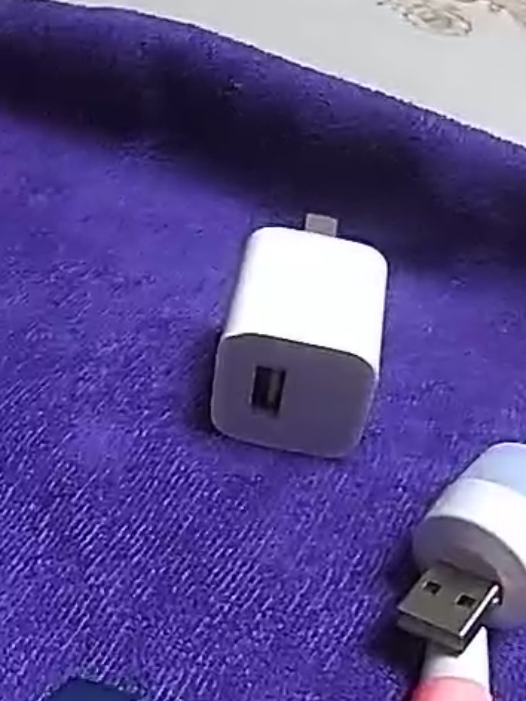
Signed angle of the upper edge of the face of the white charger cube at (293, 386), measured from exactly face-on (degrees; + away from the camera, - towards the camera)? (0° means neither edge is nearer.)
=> -42
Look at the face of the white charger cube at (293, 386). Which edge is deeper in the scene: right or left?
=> Left
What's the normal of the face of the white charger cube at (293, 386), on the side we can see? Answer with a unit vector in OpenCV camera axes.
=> (-0.17, 0.64, -0.75)
